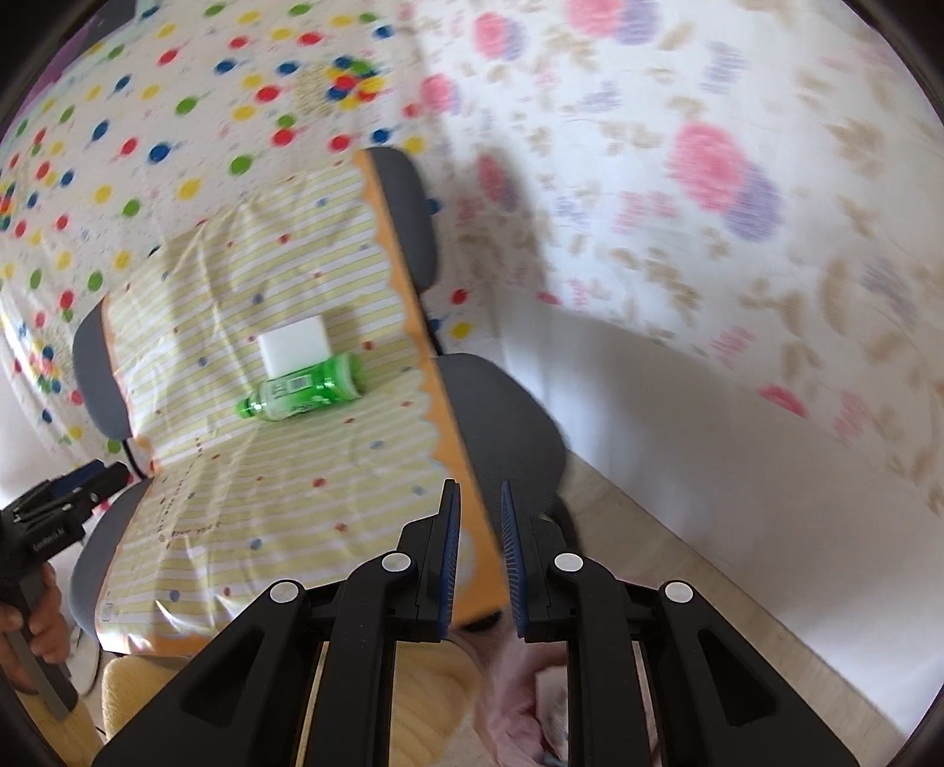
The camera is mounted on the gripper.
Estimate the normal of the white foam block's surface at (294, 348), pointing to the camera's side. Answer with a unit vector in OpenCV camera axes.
x=0.17, y=0.01, z=-0.99
